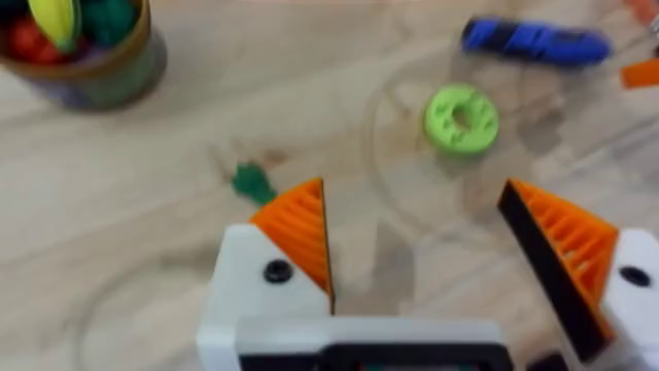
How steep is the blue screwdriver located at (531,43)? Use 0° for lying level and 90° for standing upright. 4°.
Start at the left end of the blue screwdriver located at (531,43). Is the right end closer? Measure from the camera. No.
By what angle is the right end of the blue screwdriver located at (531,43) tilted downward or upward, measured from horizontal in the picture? Down by 9°.
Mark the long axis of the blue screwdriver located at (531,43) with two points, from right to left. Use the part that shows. (610,55) and (463,32)
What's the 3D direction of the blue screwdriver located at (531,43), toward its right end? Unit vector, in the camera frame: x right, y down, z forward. [0.99, 0.10, 0.11]
